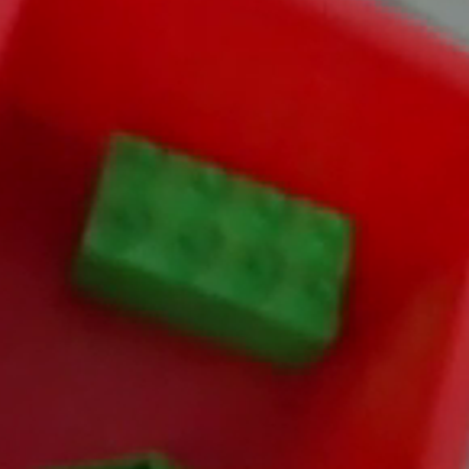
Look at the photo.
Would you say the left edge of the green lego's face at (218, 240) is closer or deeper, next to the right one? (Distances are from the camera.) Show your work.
Normal (right, down, forward): (0.30, -0.36, -0.88)
Result: Closer.
